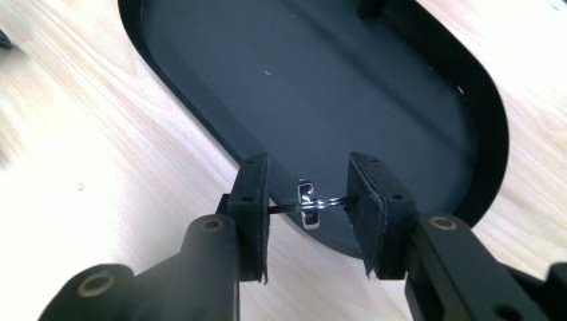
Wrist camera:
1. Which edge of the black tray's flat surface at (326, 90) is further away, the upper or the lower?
upper
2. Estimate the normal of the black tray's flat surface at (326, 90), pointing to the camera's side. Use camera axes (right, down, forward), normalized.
x=-0.04, y=-0.09, z=-1.00
